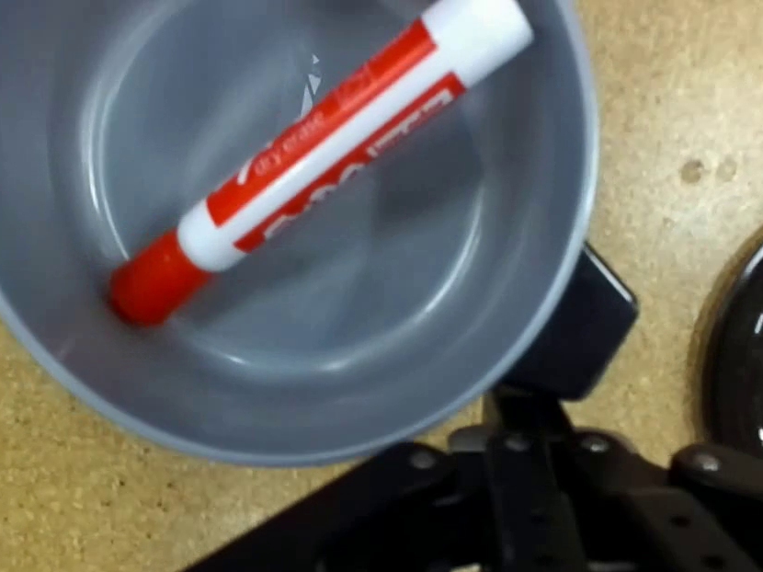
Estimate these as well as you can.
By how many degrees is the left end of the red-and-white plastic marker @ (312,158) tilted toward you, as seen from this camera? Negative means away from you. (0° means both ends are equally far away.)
-32
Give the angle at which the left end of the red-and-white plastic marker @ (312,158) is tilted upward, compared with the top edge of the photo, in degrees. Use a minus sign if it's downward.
-38
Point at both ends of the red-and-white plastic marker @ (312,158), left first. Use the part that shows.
(116,310) and (516,0)
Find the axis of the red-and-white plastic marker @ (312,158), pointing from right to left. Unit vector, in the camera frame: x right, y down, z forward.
x=-0.75, y=0.45, z=0.48
